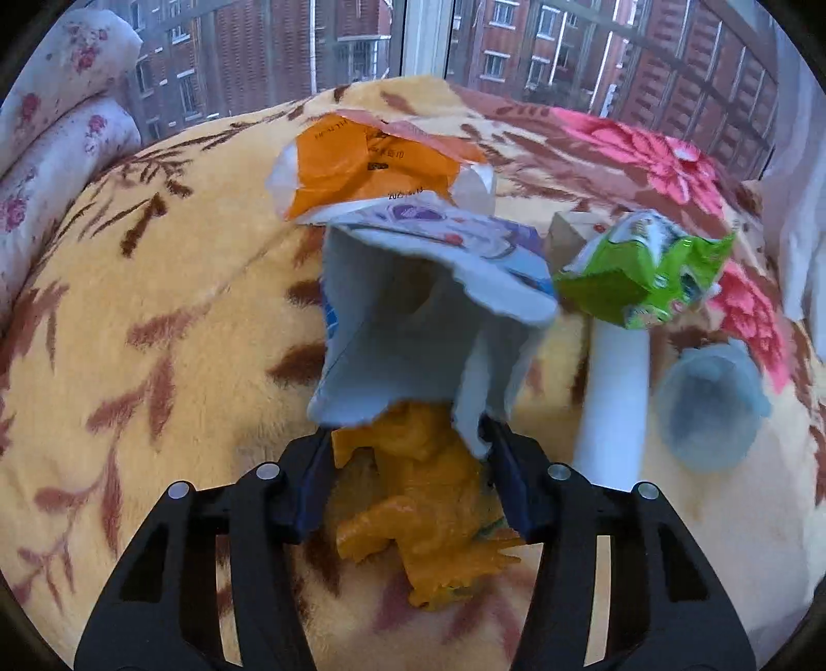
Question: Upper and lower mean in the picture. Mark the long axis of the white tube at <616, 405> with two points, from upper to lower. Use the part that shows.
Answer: <621, 321> and <601, 488>

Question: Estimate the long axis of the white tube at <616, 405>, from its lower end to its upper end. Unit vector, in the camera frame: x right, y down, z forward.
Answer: x=0.40, y=-0.78, z=0.48

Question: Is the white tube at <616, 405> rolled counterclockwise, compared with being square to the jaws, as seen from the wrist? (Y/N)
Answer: N

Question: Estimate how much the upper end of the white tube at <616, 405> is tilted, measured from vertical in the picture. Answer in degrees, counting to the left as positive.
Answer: -7

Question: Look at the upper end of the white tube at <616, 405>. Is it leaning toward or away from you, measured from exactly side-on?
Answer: away

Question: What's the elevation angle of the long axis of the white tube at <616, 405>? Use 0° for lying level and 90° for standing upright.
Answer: 3 degrees

